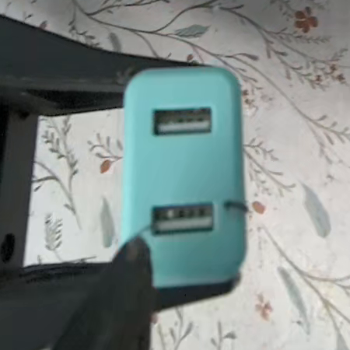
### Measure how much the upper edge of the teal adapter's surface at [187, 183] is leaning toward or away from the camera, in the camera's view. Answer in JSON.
{"direction": "none", "degrees": 0}

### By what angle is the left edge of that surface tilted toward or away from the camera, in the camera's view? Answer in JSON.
{"direction": "away", "degrees": 2}

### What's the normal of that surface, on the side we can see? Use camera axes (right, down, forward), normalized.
[-0.06, -0.01, -1.00]

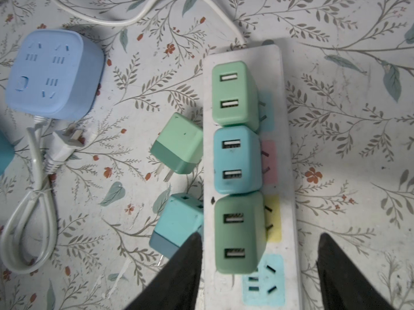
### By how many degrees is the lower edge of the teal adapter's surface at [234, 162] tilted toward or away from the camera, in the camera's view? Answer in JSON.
{"direction": "toward", "degrees": 3}

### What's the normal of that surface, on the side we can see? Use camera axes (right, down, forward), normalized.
[-0.43, -0.08, -0.90]

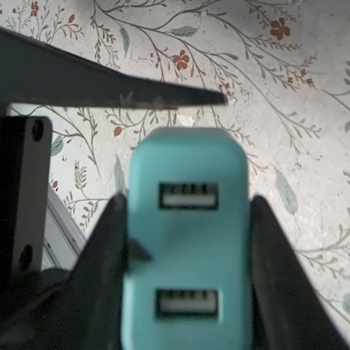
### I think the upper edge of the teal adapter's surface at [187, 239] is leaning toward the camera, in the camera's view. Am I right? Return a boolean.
True

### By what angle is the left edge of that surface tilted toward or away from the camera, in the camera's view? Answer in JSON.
{"direction": "away", "degrees": 1}

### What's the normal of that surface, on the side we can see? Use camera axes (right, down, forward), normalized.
[-0.06, 0.19, -0.98]

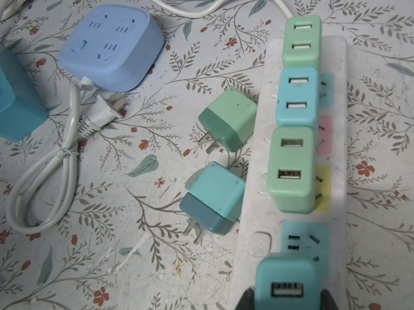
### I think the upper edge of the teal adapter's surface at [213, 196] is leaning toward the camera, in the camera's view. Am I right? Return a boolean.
False

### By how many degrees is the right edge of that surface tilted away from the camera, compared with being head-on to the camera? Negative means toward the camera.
-26

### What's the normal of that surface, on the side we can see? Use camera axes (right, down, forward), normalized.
[-0.42, -0.46, -0.78]

